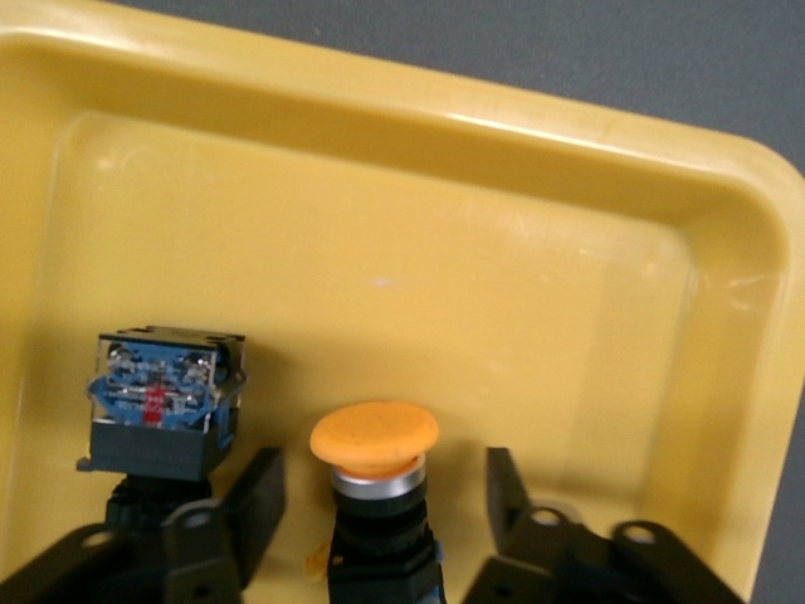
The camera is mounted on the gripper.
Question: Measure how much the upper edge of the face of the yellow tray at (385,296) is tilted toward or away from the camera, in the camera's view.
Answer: toward by 4 degrees

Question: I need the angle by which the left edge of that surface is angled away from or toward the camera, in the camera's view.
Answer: 0 degrees

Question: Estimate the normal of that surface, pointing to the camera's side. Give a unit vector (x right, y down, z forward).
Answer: (0.03, 0.08, -1.00)

